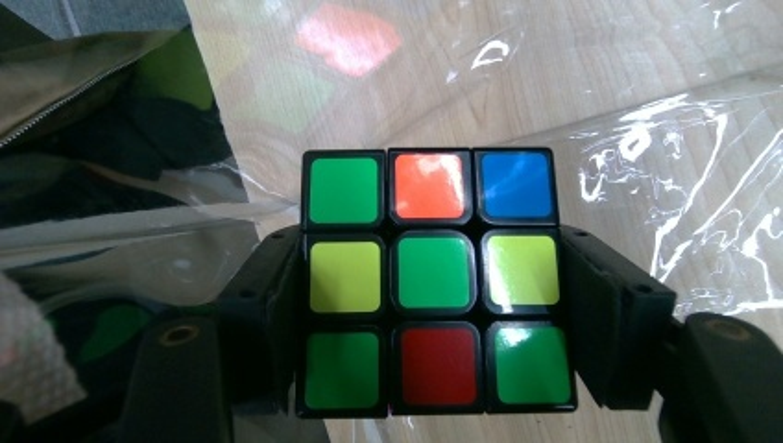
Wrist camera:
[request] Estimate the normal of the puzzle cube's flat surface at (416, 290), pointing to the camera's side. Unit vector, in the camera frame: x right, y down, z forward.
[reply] x=-0.01, y=-0.27, z=-0.96
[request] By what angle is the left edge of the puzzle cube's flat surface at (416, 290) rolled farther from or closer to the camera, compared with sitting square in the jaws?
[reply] Farther from the camera by 1°.
